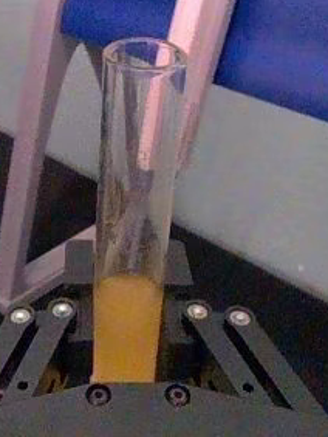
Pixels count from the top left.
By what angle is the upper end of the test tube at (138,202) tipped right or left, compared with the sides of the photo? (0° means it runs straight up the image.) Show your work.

Ends: upper (156,38); lower (118,383)
Result: 6 degrees right

